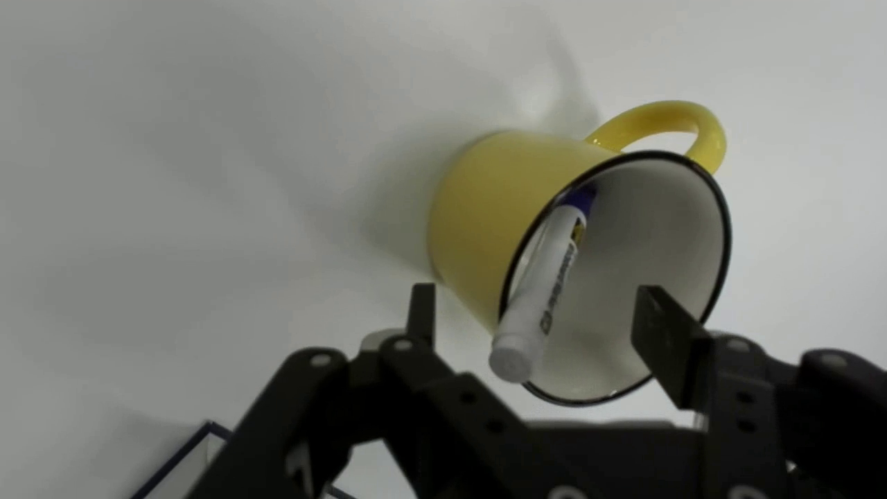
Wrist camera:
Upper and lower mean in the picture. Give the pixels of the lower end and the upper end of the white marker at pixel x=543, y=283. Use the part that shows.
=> x=504, y=380 and x=582, y=186
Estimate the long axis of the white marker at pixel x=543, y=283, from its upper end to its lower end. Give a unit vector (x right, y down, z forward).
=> x=-0.38, y=0.50, z=-0.78
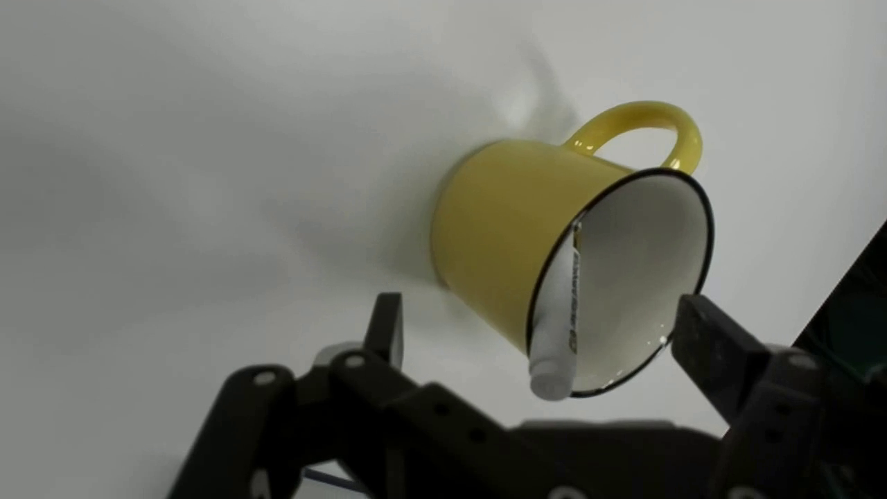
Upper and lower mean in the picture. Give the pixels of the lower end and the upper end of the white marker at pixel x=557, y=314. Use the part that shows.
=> x=546, y=400 and x=567, y=231
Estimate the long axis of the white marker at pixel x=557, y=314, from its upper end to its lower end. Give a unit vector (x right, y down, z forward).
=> x=-0.26, y=0.61, z=-0.75
